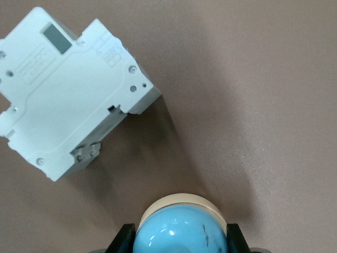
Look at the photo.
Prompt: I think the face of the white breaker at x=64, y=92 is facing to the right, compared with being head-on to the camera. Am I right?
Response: no

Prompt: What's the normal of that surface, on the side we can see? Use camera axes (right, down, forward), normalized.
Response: [-0.09, 0.02, -1.00]

